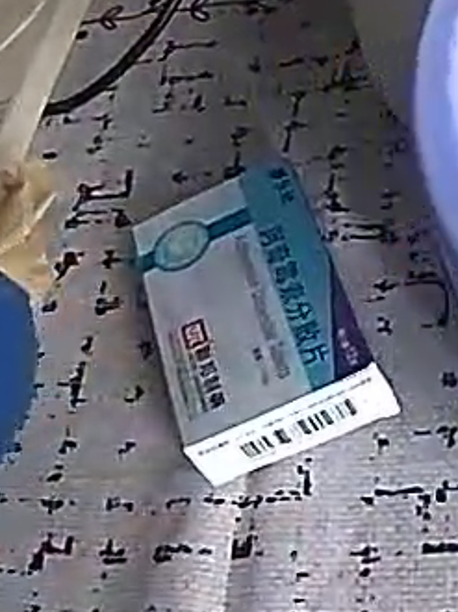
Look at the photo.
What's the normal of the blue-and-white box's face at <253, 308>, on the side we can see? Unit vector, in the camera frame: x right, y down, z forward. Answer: (-0.40, -0.58, -0.71)
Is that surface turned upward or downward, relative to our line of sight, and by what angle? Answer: 38° upward.
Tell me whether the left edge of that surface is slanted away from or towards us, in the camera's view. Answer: Away from us.
